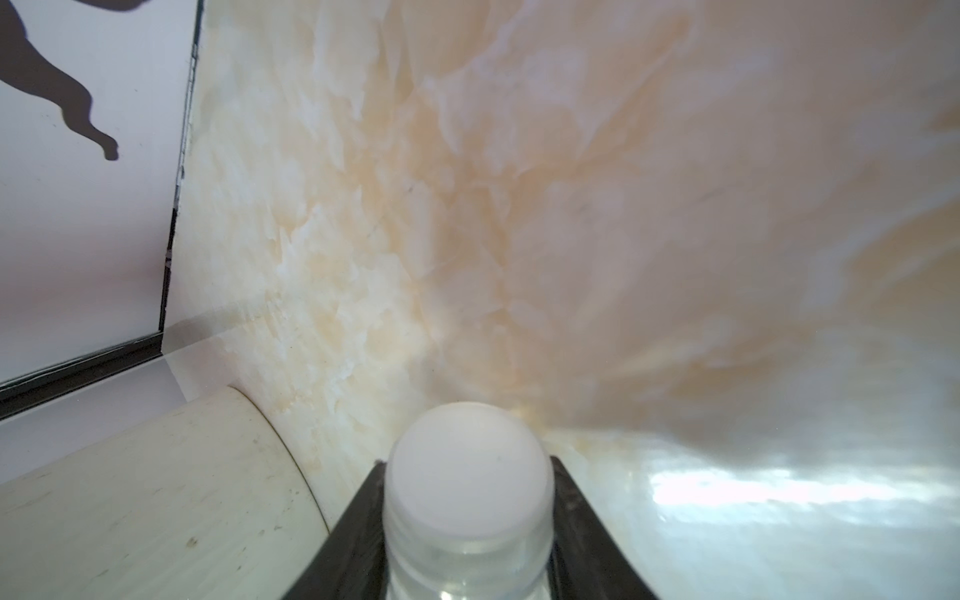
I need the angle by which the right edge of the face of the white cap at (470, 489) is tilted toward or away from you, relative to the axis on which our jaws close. 1° away from me
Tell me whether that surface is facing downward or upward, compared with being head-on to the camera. upward
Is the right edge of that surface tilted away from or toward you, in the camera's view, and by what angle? 2° away from me
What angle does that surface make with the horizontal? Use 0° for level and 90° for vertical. 84°
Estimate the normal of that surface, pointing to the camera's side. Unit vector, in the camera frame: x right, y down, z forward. [0.04, -0.84, -0.55]
